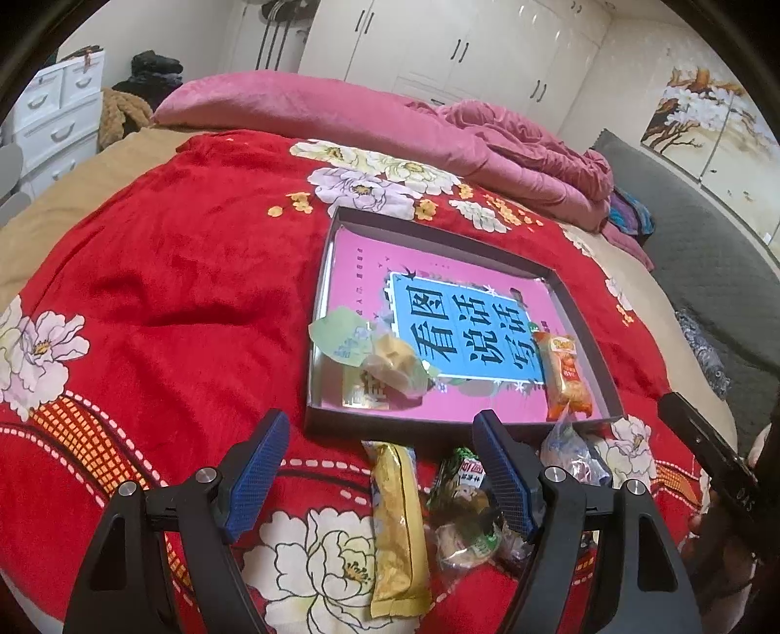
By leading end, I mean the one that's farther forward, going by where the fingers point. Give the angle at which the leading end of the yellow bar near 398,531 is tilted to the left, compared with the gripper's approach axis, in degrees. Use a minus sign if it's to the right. 3
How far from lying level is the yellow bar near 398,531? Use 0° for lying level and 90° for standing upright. 5 deg
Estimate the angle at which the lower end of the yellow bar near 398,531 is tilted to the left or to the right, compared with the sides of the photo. Right by 4 deg
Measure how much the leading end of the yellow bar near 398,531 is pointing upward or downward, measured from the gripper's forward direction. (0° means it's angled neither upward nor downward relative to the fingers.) Up by 32 deg
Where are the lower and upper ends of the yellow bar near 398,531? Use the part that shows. 405,620 and 392,440
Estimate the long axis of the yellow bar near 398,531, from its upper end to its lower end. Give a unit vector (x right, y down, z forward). (0.07, 0.69, -0.72)
